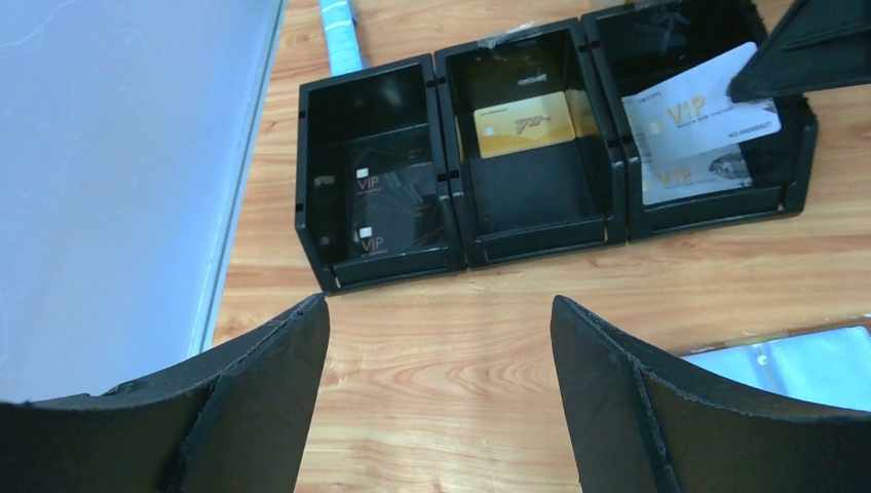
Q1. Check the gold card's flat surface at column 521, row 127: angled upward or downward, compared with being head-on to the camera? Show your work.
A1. Normal (right, down, forward): (-0.22, -0.30, -0.93)
Result: Up.

